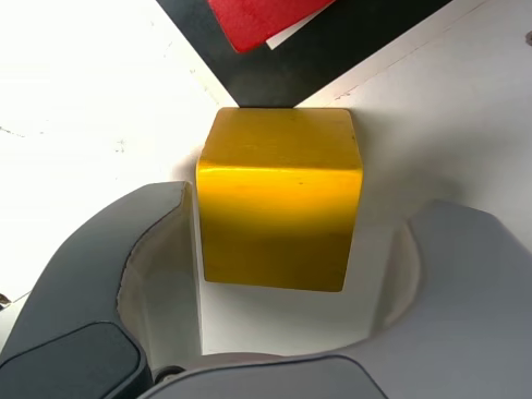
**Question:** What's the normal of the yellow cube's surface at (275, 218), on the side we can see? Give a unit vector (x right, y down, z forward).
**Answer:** (-0.09, 0.47, -0.88)

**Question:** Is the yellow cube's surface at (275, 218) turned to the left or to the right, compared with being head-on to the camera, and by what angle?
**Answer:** To the left by 5 deg.

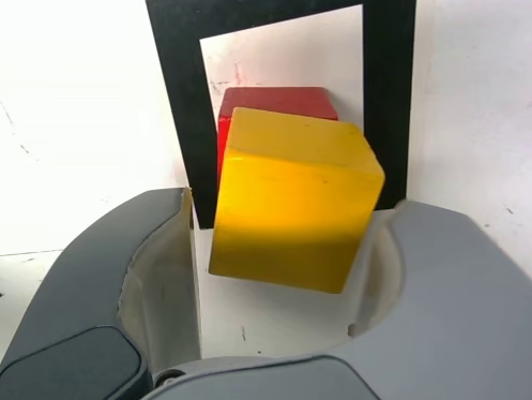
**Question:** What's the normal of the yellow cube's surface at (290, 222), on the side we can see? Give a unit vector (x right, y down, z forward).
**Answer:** (-0.06, 0.36, -0.93)

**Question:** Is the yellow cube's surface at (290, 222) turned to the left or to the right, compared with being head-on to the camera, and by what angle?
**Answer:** 0 deg.

